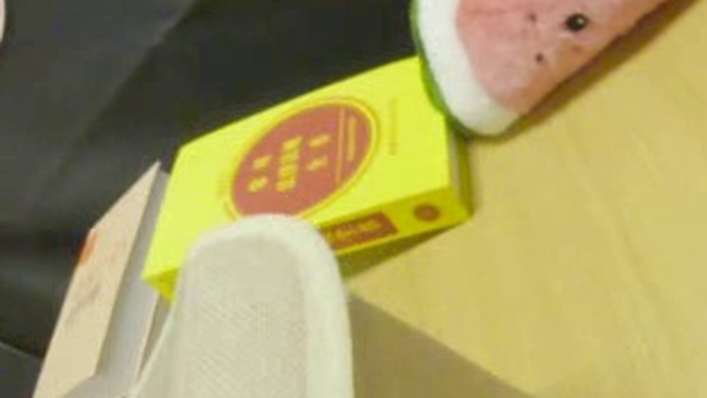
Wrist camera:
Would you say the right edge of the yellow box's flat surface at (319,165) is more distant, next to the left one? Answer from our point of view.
nope
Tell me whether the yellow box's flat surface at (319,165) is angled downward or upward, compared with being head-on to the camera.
up
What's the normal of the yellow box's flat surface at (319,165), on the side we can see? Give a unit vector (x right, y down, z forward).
(-0.47, -0.60, -0.65)
